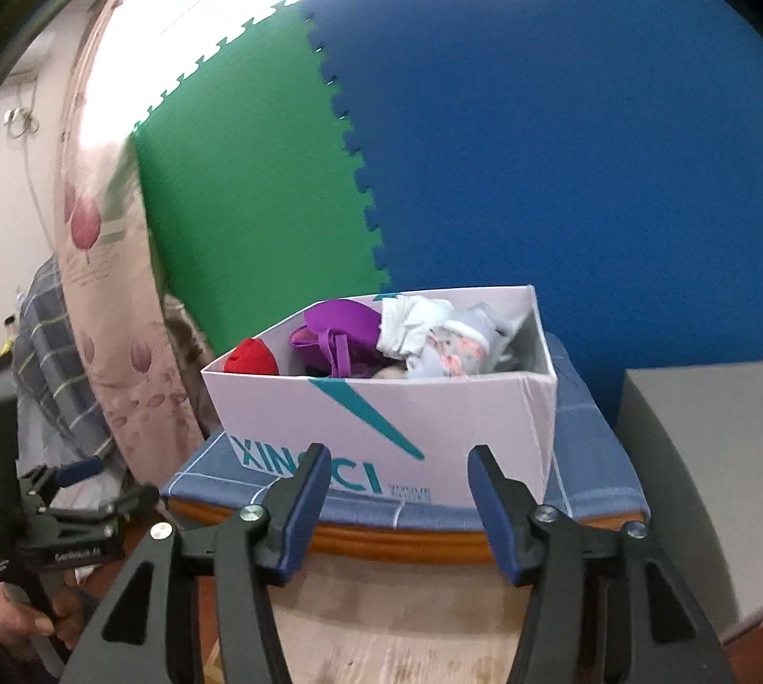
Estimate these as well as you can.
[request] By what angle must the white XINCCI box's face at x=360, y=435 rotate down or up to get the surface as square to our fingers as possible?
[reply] Turn it up by 15°.
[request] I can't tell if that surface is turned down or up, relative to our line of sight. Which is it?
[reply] Down.
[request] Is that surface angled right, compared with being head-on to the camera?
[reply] No.
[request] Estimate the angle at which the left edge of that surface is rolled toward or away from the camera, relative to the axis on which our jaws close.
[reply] Away from the camera by 19°.
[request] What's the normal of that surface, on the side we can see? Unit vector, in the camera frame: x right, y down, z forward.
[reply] [-0.37, 0.41, -0.83]
